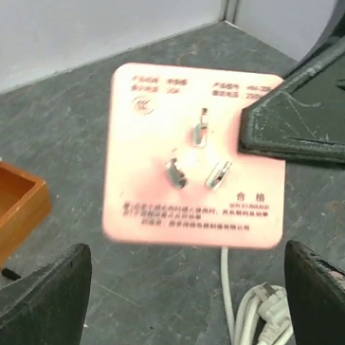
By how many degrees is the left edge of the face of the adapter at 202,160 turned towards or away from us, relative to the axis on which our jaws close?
Towards by 3°
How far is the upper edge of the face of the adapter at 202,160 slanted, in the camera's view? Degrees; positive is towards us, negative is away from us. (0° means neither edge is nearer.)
-13
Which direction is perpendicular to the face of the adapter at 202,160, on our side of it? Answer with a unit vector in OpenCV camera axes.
(0.01, -0.19, -0.98)
